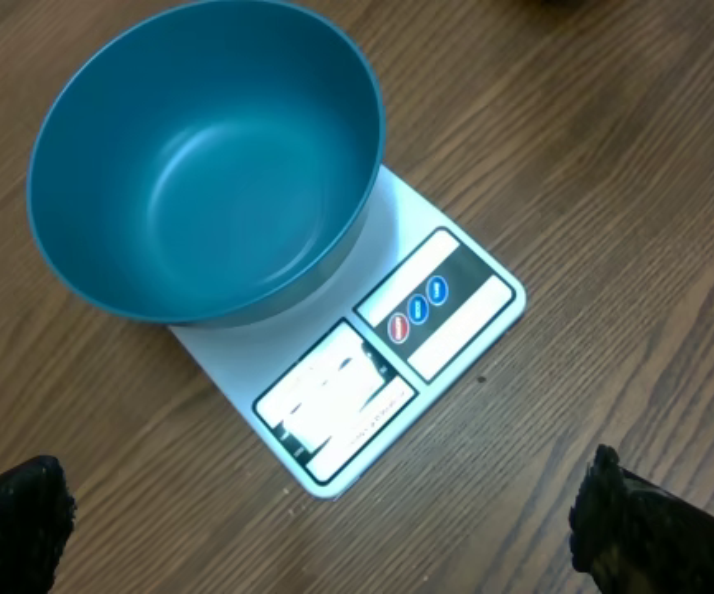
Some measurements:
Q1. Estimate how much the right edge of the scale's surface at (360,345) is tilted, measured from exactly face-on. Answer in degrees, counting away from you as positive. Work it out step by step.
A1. Normal (right, down, forward): [-0.07, -0.27, -0.96]
Result: -4

